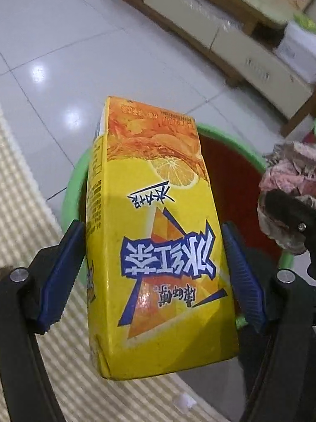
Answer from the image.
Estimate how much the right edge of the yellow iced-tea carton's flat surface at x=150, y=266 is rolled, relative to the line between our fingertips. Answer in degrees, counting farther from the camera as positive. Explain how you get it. Normal (right, down, forward): x=0.32, y=-0.39, z=-0.86
Line between the fingertips: x=1.00, y=0.00, z=0.03
Result: 17
